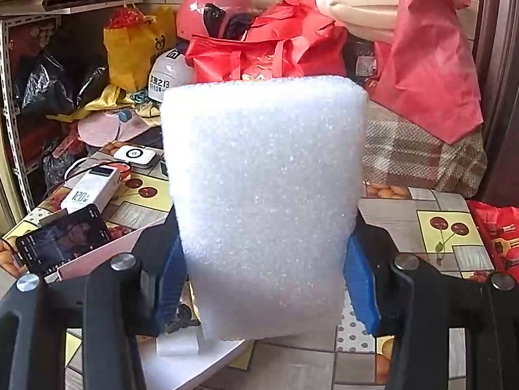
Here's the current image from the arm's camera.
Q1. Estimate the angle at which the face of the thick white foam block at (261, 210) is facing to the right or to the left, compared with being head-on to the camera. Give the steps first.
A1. Normal (right, down, forward): (0.09, 0.50, -0.86)
Result: to the right by 7 deg

